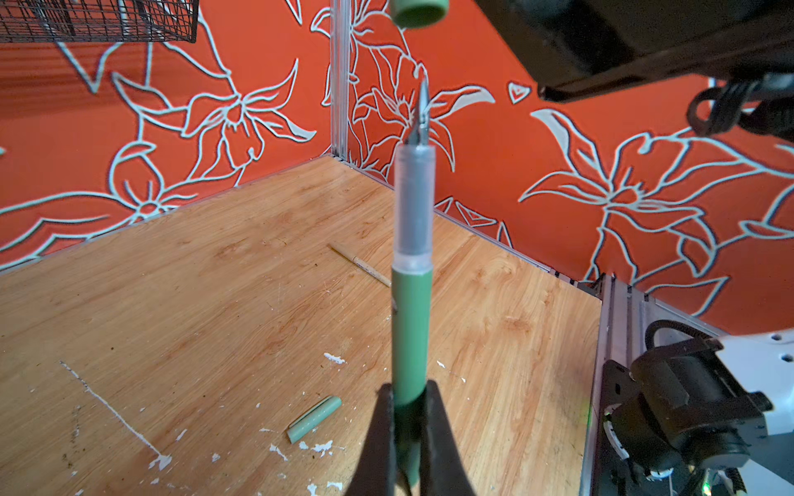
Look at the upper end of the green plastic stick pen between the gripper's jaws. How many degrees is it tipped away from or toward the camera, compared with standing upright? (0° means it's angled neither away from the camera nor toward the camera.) Away from the camera by 24 degrees
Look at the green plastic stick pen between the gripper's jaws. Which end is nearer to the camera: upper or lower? The upper end
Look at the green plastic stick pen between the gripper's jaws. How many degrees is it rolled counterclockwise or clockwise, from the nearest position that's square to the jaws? Clockwise by 1 degree
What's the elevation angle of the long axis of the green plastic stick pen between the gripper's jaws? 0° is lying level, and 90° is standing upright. 63 degrees
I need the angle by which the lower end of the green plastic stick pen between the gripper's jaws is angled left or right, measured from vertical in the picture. Left by 1 degree
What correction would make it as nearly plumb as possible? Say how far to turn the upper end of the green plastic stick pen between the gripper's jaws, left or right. Turn it right by 13 degrees
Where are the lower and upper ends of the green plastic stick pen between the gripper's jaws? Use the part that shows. <406, 485> and <416, 78>
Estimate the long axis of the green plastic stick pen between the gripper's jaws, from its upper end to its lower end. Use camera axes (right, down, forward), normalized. [-0.01, 0.96, 0.26]
